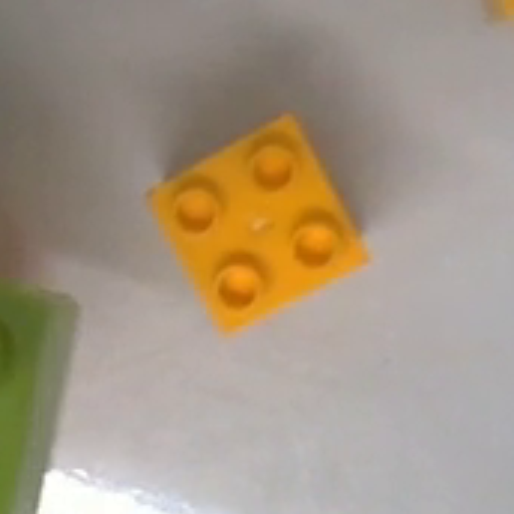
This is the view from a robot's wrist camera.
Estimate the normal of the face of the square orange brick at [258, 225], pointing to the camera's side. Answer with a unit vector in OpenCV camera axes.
[-0.04, 0.11, -0.99]
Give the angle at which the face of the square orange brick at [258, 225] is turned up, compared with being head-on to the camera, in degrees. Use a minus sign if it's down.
-5
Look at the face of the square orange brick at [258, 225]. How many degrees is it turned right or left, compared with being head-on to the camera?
2 degrees left.
